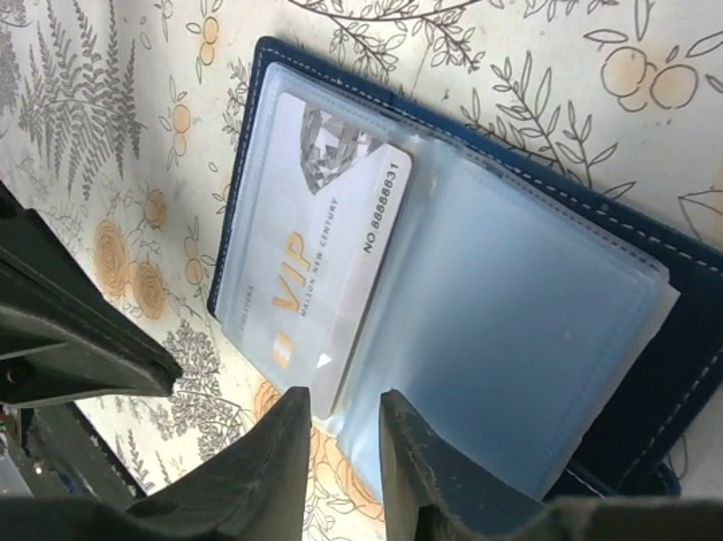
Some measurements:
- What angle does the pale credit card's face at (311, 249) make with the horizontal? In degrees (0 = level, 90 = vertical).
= 2°
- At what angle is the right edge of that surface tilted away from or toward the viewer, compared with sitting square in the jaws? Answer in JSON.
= {"direction": "toward", "degrees": 45}
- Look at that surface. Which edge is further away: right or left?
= Left
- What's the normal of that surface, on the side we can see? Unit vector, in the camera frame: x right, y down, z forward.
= [-0.70, 0.10, -0.71]
